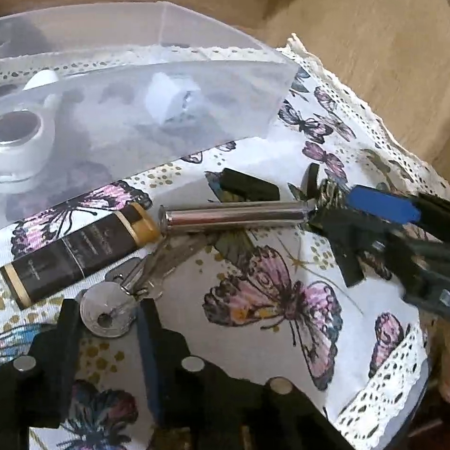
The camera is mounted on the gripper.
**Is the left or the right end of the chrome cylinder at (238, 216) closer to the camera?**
Left.

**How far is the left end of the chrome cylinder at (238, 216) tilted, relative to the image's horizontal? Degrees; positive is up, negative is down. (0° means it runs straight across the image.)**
-4

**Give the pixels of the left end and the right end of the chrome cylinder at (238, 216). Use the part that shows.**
(159, 222) and (316, 210)

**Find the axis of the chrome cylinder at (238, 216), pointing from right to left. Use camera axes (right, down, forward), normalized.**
(-0.86, 0.08, -0.50)

